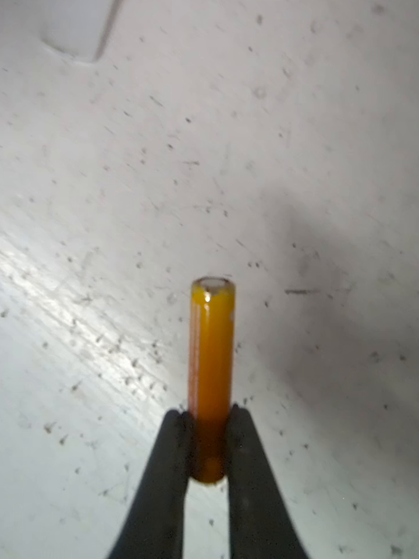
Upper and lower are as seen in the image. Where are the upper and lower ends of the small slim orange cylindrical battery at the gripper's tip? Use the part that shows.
(213, 277) and (208, 483)
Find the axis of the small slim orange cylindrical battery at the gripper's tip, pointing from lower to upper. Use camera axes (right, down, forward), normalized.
[0.03, -0.98, -0.18]
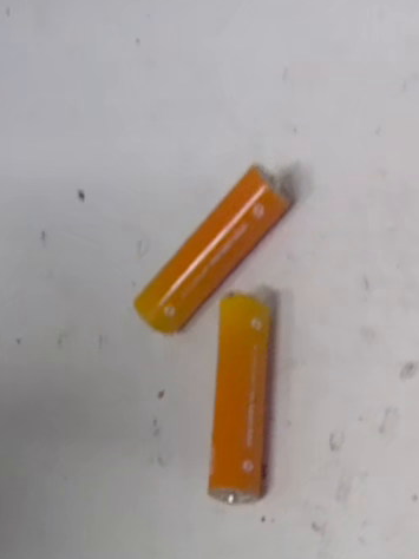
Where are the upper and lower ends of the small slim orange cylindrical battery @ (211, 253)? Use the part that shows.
(274, 183) and (148, 323)
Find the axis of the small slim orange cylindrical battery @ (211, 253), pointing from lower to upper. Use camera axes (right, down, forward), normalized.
[0.66, -0.71, -0.24]
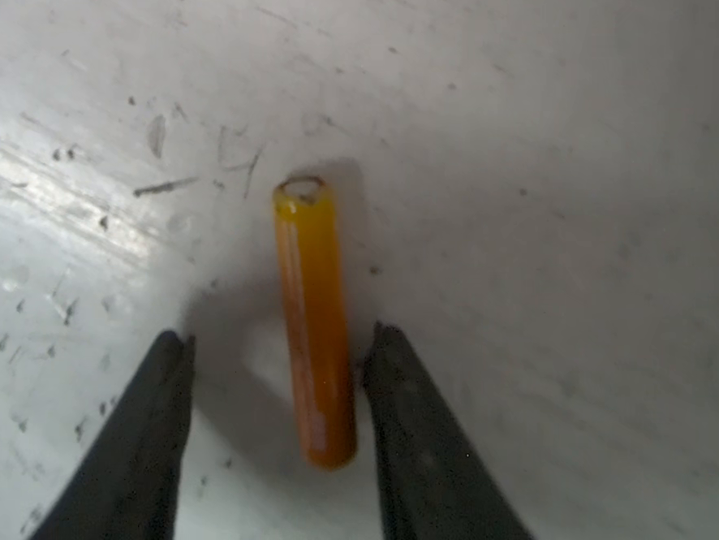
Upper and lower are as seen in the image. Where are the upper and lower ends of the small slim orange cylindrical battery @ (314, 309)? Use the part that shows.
(300, 177) and (332, 468)
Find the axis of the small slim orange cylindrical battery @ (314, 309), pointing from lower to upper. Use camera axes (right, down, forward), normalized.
[-0.08, -0.89, -0.46]
